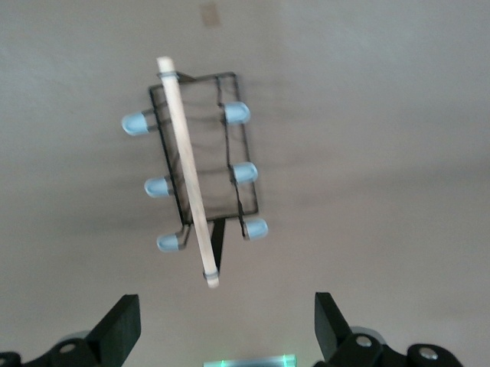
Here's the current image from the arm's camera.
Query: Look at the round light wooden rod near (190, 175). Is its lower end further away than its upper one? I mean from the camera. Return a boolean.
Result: true
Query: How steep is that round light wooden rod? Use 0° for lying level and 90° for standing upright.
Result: 1°
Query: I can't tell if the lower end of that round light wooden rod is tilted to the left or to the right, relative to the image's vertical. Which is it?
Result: right
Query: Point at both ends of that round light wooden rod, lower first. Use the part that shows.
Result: (214, 287) and (165, 56)
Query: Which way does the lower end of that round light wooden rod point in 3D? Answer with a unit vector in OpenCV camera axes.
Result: x=0.15, y=0.95, z=0.27
